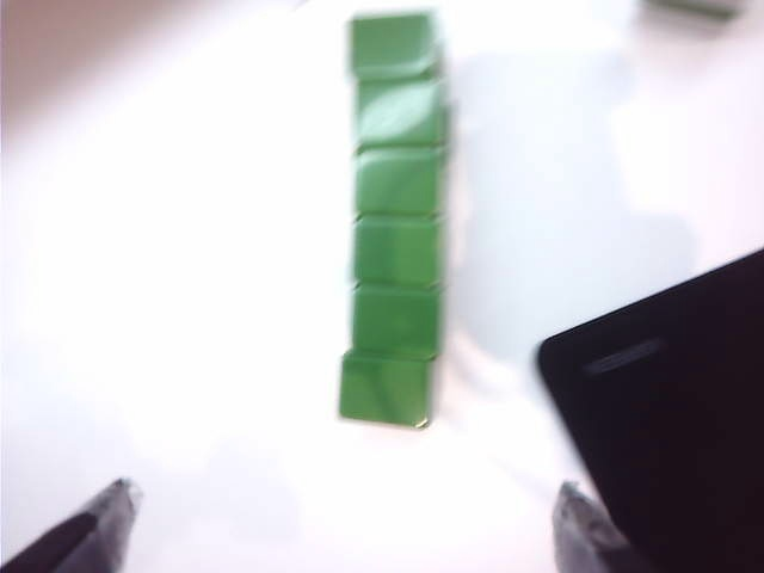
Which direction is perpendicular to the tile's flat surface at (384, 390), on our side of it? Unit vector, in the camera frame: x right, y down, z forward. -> (-0.20, -0.04, -0.98)
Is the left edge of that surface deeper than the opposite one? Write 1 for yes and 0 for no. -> 1
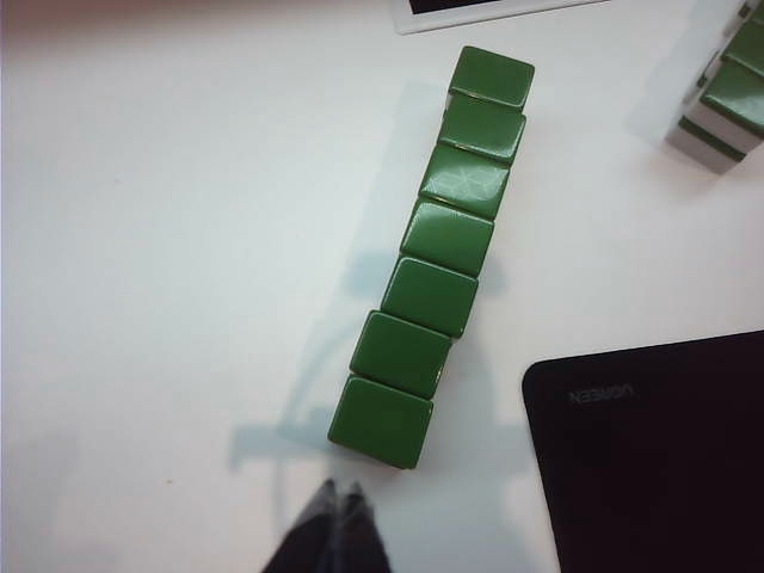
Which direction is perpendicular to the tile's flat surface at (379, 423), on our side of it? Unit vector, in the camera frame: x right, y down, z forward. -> (0.01, -0.26, -0.97)
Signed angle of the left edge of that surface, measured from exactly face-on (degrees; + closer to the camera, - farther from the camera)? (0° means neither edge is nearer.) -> 0
